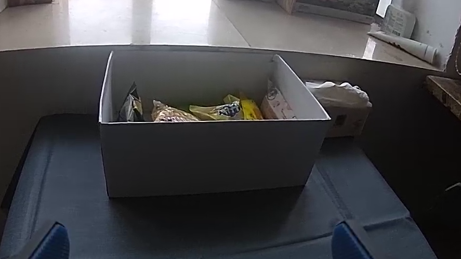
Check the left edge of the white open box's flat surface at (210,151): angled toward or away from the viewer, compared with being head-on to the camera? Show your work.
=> Normal (right, down, forward): [0.25, 0.59, -0.77]
Result: toward
